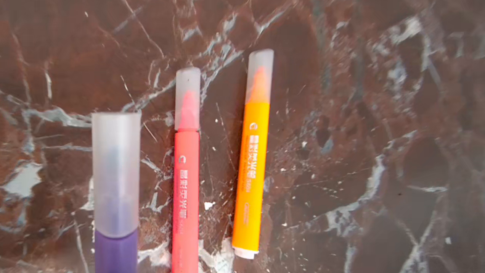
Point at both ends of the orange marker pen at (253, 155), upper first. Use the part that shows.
(262, 49) and (244, 257)
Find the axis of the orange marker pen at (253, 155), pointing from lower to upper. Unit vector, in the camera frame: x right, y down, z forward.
(0.08, -0.97, 0.23)
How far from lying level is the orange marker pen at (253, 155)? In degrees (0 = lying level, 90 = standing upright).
0 deg
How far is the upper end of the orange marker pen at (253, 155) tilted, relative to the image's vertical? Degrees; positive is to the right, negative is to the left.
5
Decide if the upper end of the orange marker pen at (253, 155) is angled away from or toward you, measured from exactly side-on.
away from me
